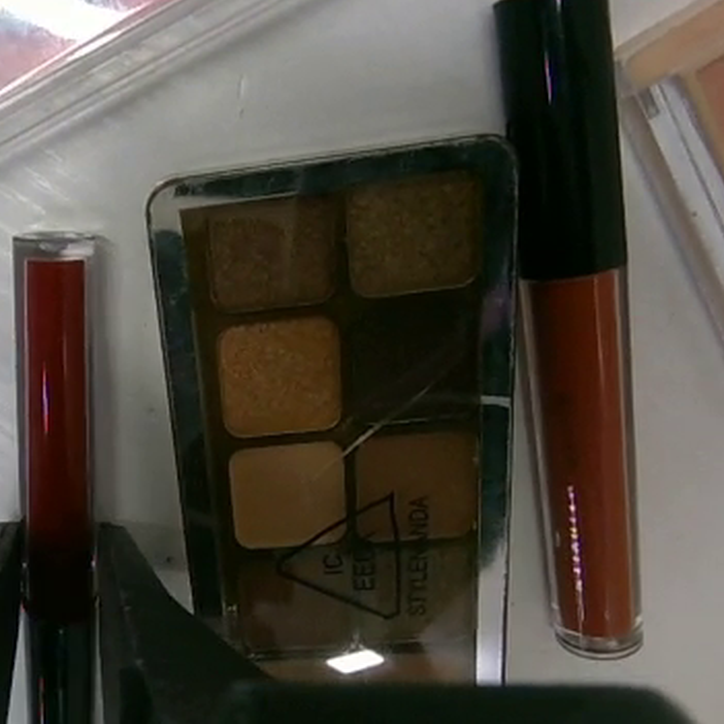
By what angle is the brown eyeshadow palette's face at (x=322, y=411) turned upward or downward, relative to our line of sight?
Downward by 18°
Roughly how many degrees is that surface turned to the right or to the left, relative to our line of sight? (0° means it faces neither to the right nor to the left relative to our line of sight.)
To the right by 7°
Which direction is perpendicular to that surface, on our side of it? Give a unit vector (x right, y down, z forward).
(0.15, 0.26, -0.95)
